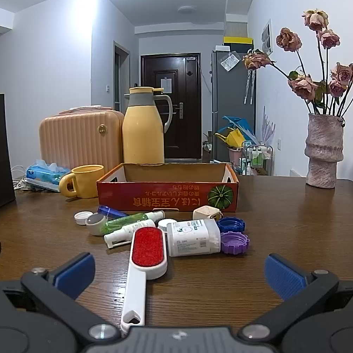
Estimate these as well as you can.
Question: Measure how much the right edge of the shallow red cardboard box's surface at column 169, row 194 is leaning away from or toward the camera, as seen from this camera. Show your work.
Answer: Normal (right, down, forward): x=-0.08, y=0.29, z=-0.95
Result: 6° toward the camera

